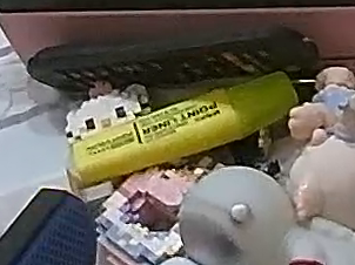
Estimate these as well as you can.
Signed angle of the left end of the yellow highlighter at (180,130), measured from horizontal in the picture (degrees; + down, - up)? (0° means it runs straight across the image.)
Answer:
18
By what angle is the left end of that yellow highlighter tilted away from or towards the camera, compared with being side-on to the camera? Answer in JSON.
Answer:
{"direction": "away", "degrees": 2}
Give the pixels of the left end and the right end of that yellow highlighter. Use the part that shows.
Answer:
(65,166) and (295,93)
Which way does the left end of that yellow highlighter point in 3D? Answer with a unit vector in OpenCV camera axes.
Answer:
(-0.95, 0.31, 0.03)
